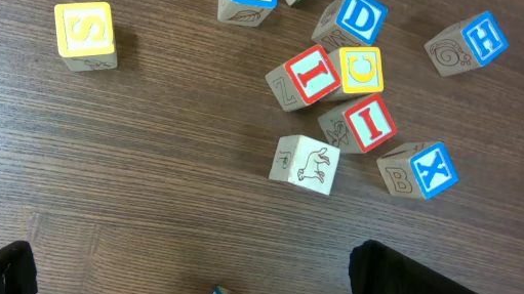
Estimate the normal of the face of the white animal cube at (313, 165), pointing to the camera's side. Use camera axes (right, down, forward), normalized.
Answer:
(0.35, -0.02, -0.94)
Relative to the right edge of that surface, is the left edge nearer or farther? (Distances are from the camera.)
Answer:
Nearer
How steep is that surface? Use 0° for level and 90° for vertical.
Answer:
2°
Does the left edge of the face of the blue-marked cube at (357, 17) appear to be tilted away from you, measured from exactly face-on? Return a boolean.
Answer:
False
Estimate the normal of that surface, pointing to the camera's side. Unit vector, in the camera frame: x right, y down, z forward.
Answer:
(0.35, -0.02, -0.93)
